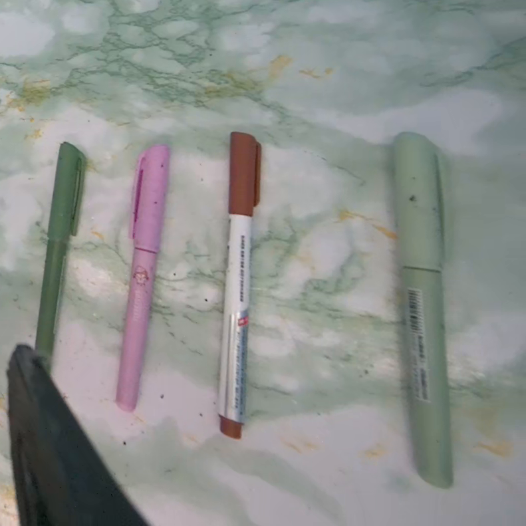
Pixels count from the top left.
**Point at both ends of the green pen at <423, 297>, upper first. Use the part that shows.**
<415, 133> and <432, 484>

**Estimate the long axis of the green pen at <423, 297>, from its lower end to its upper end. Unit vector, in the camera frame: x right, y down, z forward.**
x=0.09, y=-1.00, z=-0.01

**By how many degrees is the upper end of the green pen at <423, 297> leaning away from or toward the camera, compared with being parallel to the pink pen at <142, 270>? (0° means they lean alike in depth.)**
3° toward

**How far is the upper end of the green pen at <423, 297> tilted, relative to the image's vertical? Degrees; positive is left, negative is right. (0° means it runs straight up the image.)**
3

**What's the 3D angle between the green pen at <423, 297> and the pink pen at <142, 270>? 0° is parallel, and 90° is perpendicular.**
4°

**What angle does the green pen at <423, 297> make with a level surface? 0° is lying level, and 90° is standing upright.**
3°

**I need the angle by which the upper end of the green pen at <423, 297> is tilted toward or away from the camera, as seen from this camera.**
1° toward

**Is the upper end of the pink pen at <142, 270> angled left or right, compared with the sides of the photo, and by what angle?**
6° right

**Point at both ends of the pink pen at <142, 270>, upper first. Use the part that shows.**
<155, 144> and <127, 411>

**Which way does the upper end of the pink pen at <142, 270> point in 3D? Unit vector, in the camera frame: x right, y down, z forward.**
x=0.13, y=-0.99, z=0.04

